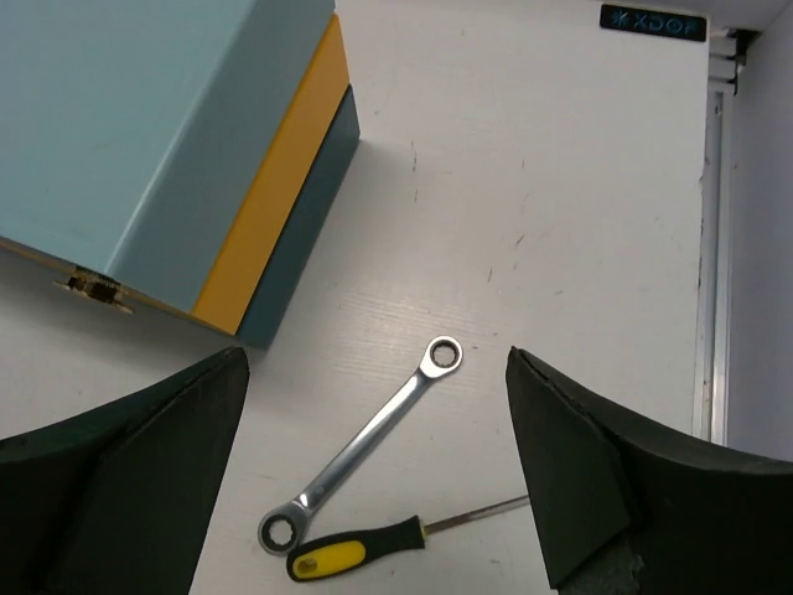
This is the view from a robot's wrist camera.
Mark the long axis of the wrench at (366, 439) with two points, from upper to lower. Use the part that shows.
(456, 341) and (265, 549)
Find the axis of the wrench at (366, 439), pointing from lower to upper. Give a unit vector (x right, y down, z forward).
(0.68, -0.72, 0.15)
